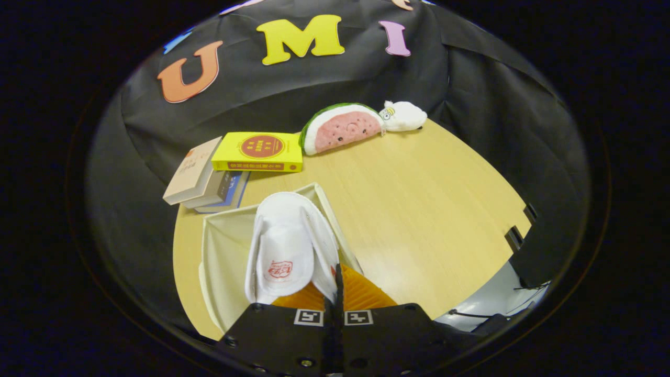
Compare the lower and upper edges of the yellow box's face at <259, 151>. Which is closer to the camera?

lower

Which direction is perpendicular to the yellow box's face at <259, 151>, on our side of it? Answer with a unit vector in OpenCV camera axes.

x=0.29, y=-0.60, z=-0.75

